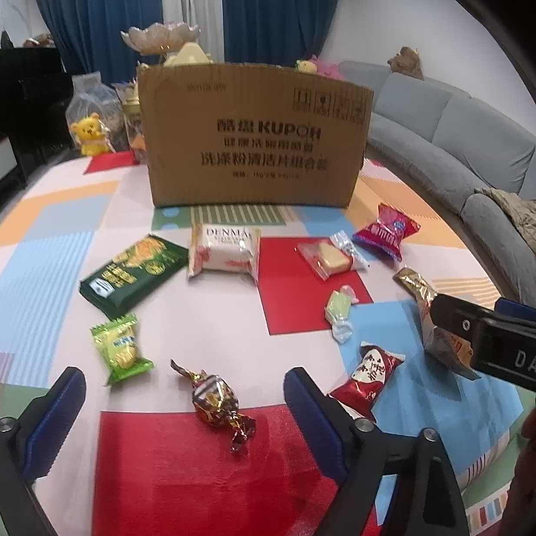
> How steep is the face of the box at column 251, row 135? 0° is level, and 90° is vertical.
88°
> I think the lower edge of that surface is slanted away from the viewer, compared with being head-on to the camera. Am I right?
yep
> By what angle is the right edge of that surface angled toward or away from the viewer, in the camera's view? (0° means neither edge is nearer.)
away from the viewer by 13°
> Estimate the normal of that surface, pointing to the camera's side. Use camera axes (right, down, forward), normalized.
[0.21, 0.71, -0.68]
